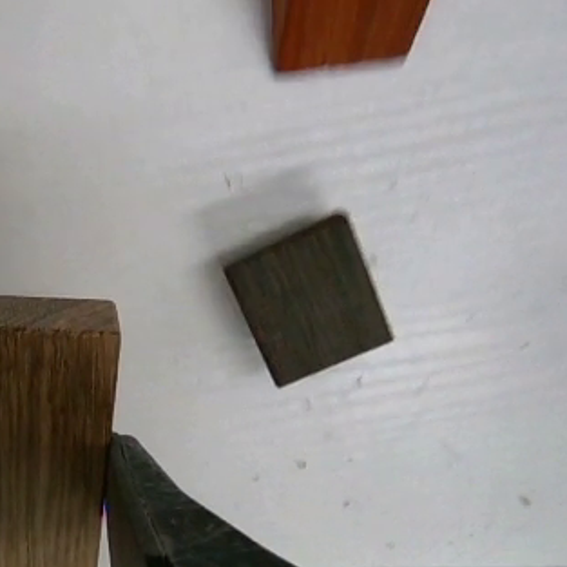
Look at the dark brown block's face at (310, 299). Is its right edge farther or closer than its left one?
Farther.
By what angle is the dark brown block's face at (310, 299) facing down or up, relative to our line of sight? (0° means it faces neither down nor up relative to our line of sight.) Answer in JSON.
{"direction": "down", "degrees": 21}
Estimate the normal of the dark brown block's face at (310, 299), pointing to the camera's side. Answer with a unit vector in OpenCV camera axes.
(0.21, 0.32, -0.92)
